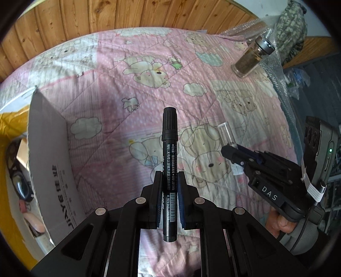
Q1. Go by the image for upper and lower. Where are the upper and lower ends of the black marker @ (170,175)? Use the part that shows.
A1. (170,107) and (169,241)

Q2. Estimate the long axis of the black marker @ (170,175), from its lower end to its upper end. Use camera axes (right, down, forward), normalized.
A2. x=0.00, y=-0.97, z=0.24

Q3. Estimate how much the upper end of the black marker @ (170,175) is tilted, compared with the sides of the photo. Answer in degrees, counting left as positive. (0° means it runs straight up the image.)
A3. 0

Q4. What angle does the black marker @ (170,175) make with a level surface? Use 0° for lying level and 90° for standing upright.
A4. 3 degrees

